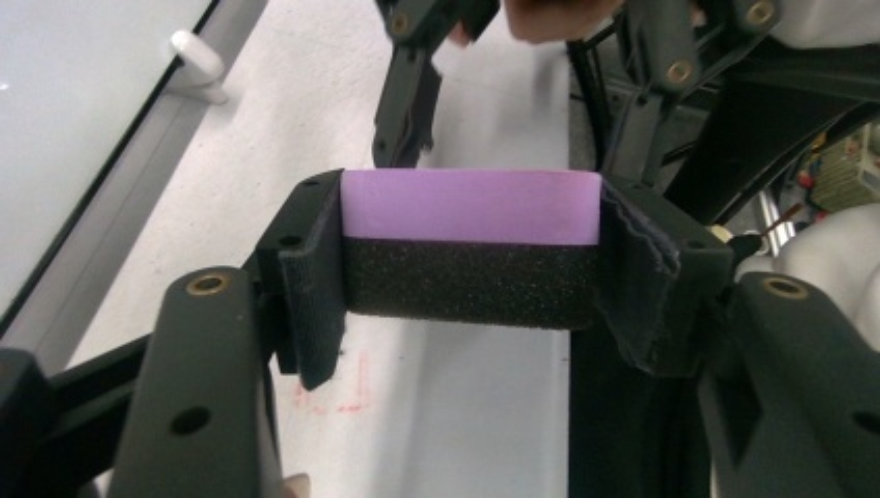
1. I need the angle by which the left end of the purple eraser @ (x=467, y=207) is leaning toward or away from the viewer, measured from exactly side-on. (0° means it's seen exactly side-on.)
3 degrees away from the viewer
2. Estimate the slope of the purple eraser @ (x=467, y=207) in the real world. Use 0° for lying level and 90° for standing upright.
16 degrees
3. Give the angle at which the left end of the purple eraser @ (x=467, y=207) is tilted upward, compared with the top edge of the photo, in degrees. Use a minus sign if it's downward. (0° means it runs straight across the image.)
2
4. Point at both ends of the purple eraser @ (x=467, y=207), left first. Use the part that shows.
(x=341, y=203) and (x=598, y=212)
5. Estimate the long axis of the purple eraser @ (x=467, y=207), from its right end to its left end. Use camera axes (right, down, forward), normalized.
(-0.99, -0.04, 0.11)
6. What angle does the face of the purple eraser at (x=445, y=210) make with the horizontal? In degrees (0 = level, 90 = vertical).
44 degrees
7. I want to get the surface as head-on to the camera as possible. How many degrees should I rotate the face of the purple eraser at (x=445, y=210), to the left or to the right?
turn it 7 degrees to the right
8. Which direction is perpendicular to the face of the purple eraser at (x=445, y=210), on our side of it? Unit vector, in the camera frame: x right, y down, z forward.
(-0.14, 0.19, -0.97)
